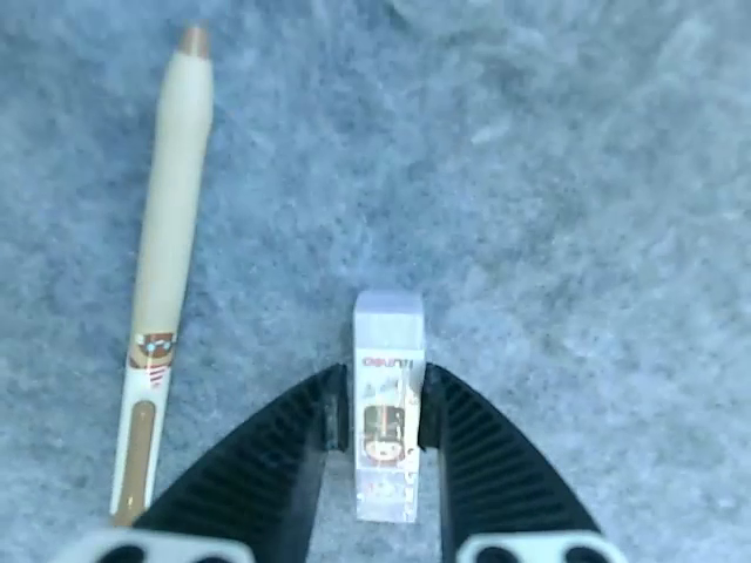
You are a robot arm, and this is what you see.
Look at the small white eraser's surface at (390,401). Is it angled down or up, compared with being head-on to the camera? down
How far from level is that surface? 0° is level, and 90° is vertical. 4°
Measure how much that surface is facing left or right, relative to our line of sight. 3° right
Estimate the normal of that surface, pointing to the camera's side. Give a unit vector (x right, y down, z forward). [0.01, 0.31, -0.95]
